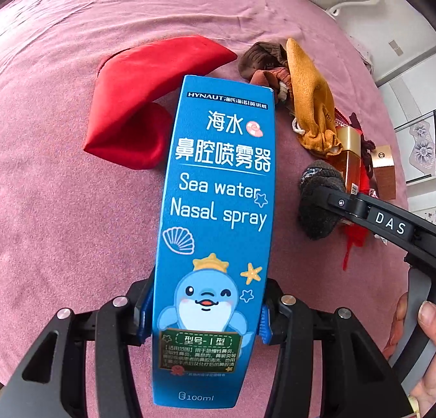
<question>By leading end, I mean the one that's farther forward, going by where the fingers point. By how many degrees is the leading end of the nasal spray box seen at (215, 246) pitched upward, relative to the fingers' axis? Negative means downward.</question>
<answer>71</answer>
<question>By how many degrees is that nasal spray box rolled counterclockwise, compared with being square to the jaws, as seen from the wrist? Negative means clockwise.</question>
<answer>-7</answer>
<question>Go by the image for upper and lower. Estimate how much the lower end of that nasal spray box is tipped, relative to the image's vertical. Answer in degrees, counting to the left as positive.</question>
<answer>7</answer>
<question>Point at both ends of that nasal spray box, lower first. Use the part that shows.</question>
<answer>(190, 410) and (233, 77)</answer>
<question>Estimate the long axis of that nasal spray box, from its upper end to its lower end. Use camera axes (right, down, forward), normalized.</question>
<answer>x=-0.12, y=0.99, z=-0.11</answer>
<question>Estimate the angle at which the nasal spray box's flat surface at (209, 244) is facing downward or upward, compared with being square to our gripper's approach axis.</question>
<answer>up by 19°</answer>
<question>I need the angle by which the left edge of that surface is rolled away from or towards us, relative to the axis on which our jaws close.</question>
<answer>towards by 2°</answer>
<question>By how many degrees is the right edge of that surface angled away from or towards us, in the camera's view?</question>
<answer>away by 4°</answer>
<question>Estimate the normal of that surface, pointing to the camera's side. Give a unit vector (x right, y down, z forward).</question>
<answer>x=0.11, y=-0.09, z=-0.99</answer>
